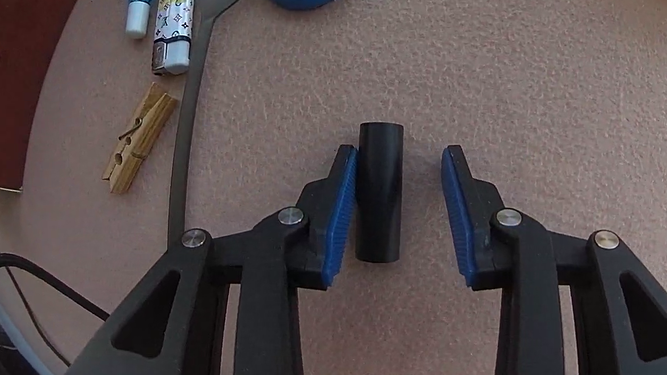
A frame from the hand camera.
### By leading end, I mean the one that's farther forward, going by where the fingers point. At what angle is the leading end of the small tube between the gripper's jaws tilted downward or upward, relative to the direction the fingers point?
63 deg up

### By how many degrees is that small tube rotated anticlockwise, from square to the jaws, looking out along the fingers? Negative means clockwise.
-1

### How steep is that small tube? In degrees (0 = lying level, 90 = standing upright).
7 deg

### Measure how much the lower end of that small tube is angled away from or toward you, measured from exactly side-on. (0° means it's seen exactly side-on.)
10 deg away

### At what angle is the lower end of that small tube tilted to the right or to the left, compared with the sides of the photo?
1 deg left

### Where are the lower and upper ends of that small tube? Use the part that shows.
<378, 262> and <381, 122>

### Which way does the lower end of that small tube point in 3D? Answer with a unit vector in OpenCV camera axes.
x=-0.03, y=0.99, z=0.15

